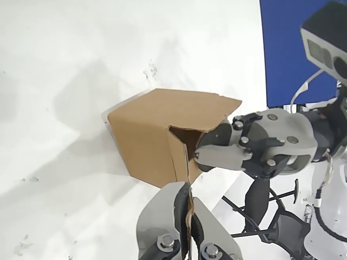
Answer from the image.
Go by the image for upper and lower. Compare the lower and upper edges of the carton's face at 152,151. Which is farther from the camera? lower
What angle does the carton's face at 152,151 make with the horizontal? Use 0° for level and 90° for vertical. 89°
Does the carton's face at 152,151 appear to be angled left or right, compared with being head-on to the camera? left
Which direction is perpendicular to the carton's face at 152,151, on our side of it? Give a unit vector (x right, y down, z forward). [-0.62, 0.35, -0.70]
